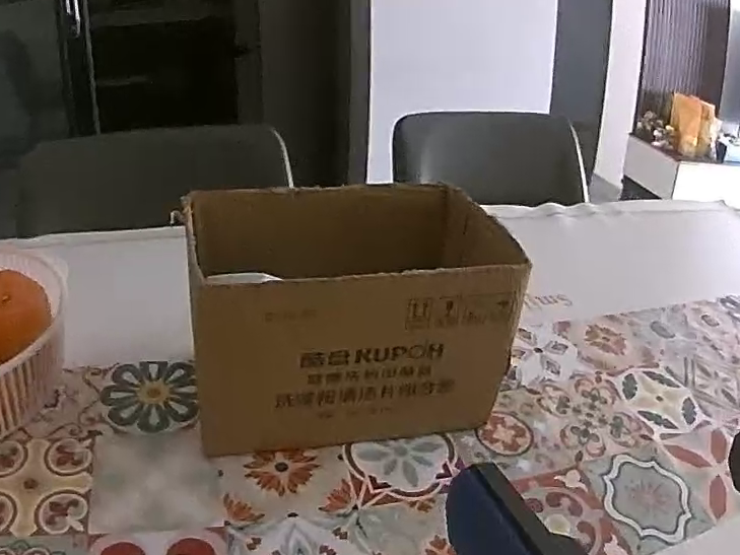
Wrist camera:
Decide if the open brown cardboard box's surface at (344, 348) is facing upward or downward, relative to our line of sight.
down
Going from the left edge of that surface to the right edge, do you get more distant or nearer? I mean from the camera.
more distant
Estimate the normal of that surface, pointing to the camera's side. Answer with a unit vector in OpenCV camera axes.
(0.27, 0.49, -0.83)
